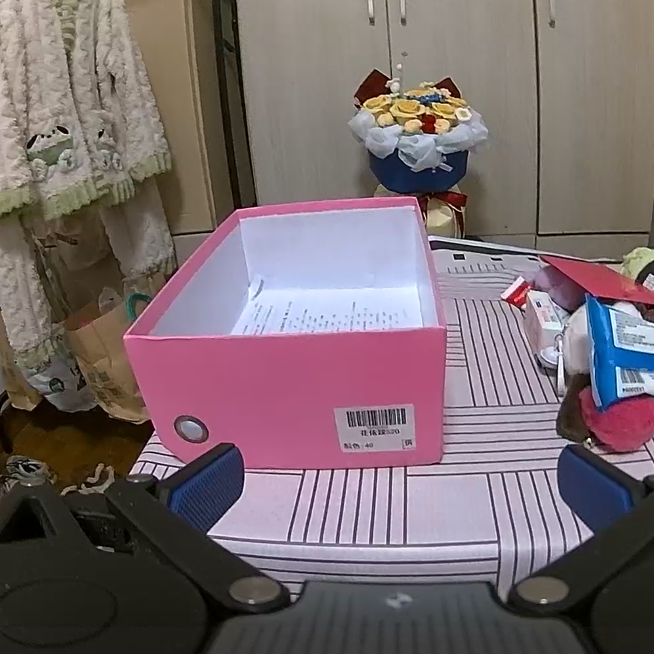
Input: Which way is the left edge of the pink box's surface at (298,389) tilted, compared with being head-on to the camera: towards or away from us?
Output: away
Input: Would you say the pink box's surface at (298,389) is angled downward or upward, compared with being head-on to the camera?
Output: down
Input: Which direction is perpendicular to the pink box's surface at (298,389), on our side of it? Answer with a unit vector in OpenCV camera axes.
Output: [-0.12, 0.49, -0.86]
